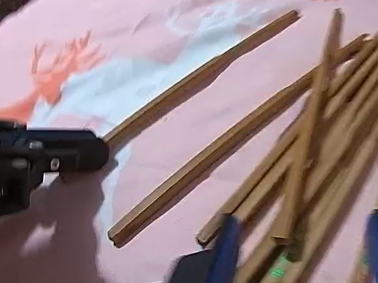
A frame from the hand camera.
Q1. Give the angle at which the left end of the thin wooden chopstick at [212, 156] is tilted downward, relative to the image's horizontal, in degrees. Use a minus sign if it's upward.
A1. 39

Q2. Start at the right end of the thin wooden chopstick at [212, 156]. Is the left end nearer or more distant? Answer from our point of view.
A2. Nearer

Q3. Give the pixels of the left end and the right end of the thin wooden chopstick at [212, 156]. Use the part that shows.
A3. [111, 241] and [315, 72]

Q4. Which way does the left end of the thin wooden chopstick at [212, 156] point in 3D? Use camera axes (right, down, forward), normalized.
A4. x=-0.76, y=0.58, z=-0.30

